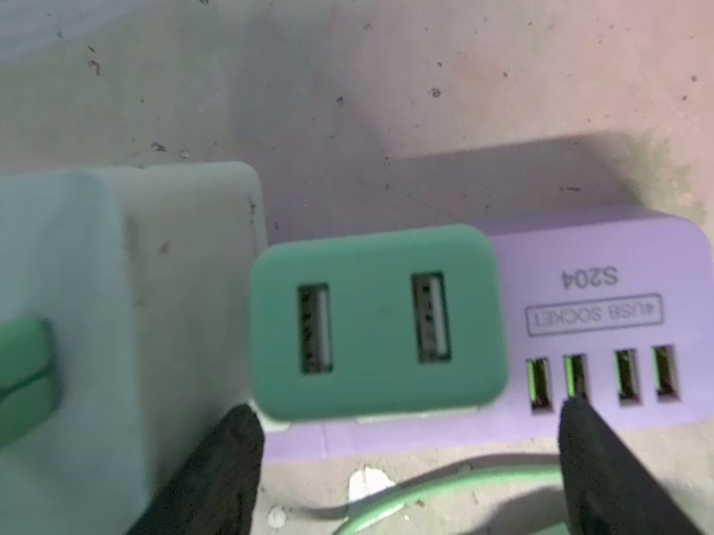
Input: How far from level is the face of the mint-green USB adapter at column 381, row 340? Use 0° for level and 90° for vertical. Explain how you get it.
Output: Normal (right, down, forward): (-0.14, 0.11, -0.98)
Up: (-0.16, 0.23, -0.96)
Result: 7 degrees.
